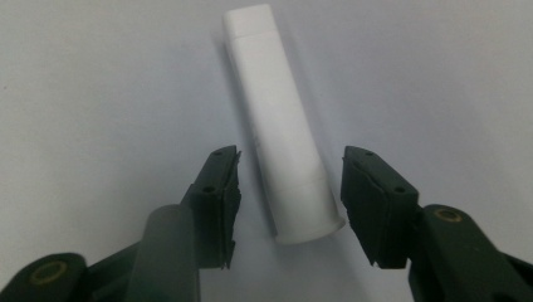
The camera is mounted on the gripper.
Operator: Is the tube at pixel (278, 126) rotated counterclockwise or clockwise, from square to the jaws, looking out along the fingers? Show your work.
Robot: Ends: upper (244, 6); lower (310, 240)
Axis, lower to upper (right, down, forward): x=-0.26, y=-0.96, z=0.11
Fingers: x=-0.01, y=-0.30, z=0.96
Result: CCW
